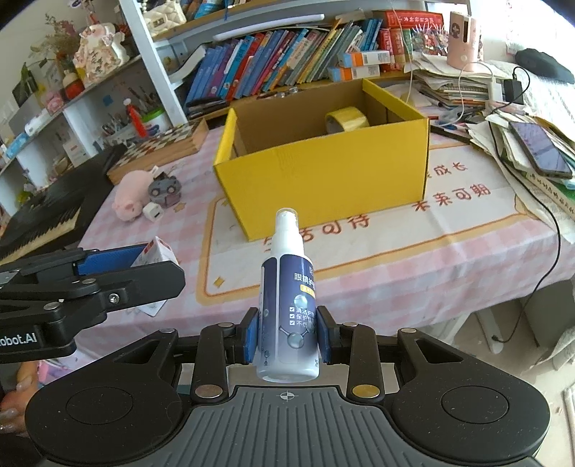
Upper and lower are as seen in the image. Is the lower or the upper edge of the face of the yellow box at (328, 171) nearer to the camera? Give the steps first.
Normal (right, down, forward): x=0.11, y=0.70, z=-0.71
Result: The upper edge
